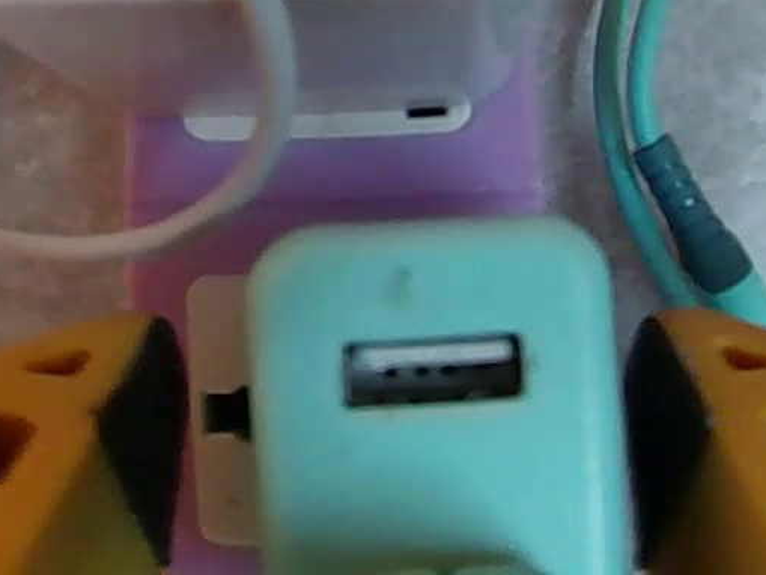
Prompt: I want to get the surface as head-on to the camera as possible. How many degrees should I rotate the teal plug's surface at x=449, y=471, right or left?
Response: 0 degrees

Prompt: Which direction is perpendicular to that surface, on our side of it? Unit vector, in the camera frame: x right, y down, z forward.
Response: x=-0.06, y=0.01, z=-1.00

